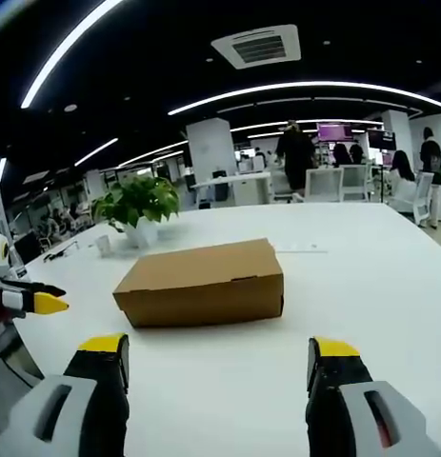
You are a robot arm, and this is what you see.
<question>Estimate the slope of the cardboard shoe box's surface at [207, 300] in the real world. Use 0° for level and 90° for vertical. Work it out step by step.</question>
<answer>Normal (right, down, forward): [-0.03, 0.34, -0.94]
Up: [-0.17, -0.94, -0.30]
Result: 88°</answer>
